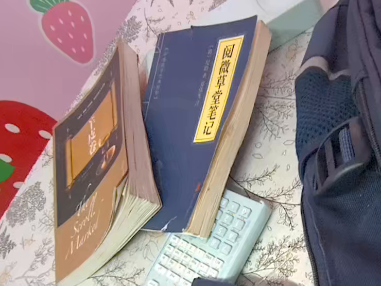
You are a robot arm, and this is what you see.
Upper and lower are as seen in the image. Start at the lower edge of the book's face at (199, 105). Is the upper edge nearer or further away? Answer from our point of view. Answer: Further away
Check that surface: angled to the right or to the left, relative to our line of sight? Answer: Left
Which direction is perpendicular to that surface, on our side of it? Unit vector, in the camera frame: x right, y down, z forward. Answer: [-0.71, -0.46, -0.53]
